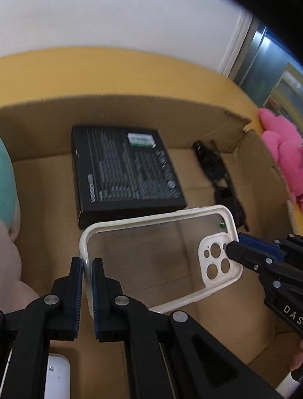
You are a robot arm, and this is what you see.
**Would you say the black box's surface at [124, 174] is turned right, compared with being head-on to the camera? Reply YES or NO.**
YES

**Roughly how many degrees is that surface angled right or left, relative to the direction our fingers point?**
6 degrees right

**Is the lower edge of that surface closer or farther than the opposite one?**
Closer

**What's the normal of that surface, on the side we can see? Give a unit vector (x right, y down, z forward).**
[0.40, -0.44, -0.81]

